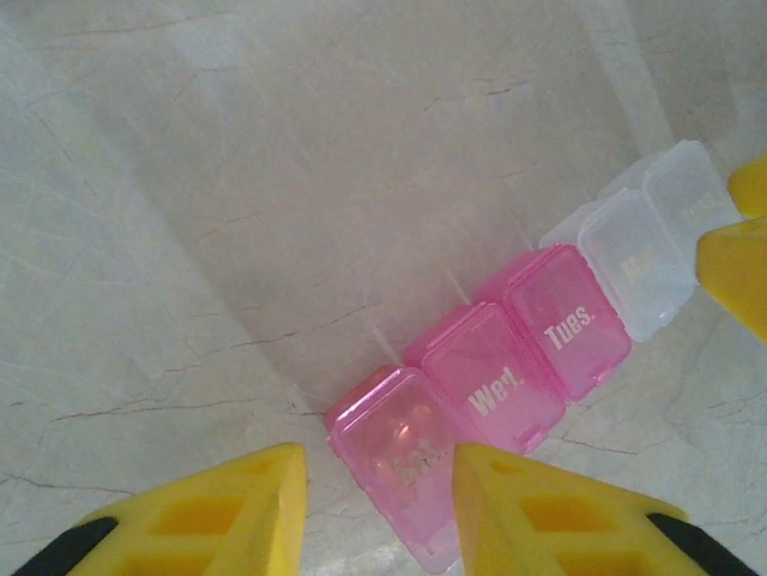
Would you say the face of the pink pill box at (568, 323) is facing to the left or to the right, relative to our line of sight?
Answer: To the right
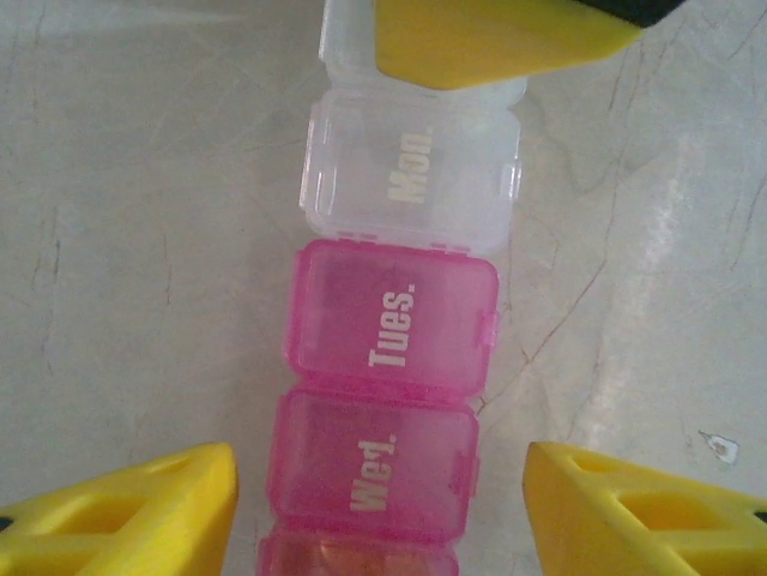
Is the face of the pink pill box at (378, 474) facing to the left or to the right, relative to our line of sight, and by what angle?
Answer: 1 degree to the right
